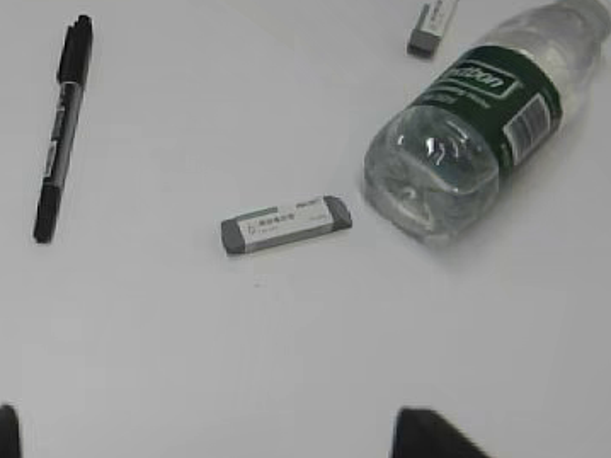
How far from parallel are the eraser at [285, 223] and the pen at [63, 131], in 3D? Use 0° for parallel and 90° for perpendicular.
69 deg.
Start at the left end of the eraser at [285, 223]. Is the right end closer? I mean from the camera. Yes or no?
No.
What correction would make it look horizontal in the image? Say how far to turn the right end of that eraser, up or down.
Turn it 14 deg down.
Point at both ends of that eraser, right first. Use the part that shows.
[348, 208] and [222, 239]
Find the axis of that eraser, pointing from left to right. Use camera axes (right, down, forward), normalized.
x=0.92, y=-0.23, z=0.30
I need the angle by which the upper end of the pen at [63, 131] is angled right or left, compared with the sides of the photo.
11 deg right.
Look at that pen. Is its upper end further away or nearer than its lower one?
Further away.
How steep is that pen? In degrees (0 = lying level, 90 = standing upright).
2 deg.
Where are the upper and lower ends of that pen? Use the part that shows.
[84, 15] and [41, 243]
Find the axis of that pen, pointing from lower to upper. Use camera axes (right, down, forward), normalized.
x=0.00, y=-0.85, z=0.53
